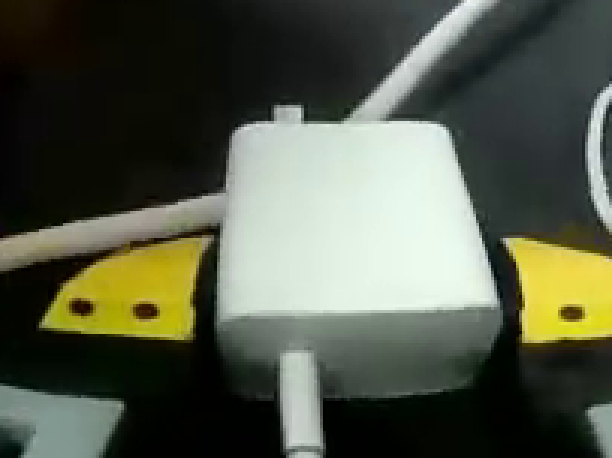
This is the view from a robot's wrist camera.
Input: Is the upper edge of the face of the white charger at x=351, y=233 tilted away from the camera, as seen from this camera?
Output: yes
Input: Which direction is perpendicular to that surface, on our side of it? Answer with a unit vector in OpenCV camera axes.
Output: [-0.04, -0.70, -0.72]
